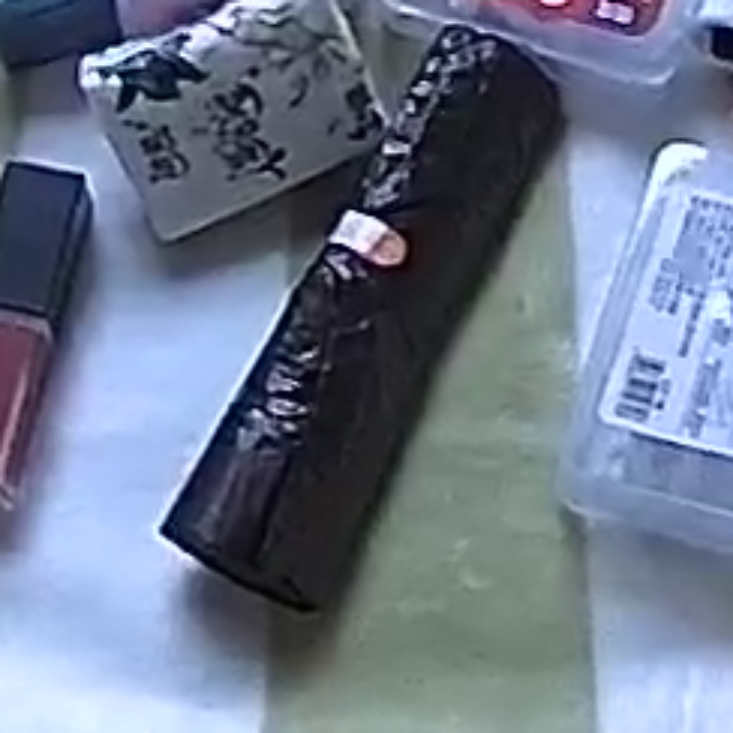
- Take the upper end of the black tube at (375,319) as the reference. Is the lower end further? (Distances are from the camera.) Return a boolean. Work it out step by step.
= Ends: lower (238,593); upper (512,43)
Axis, upper to lower (right, down, forward): (-0.42, 0.85, -0.33)
Result: false
